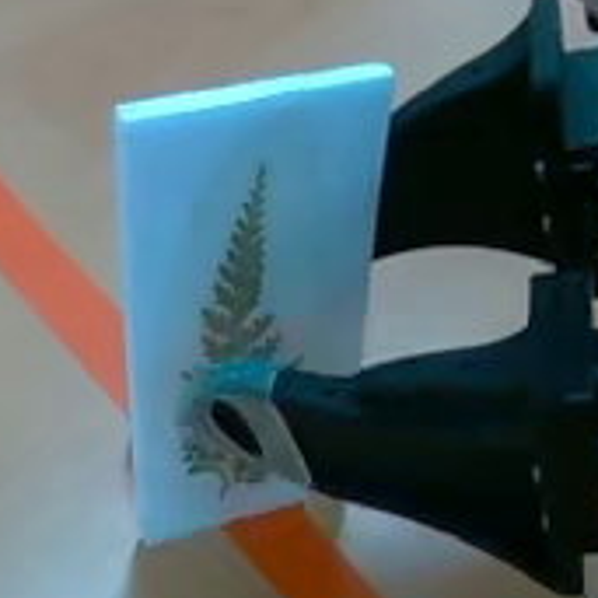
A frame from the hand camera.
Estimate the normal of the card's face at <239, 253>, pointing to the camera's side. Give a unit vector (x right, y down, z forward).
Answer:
(0.37, 0.57, -0.74)
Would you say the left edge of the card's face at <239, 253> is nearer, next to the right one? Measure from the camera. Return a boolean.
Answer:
True
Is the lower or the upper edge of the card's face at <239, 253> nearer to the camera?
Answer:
The upper edge
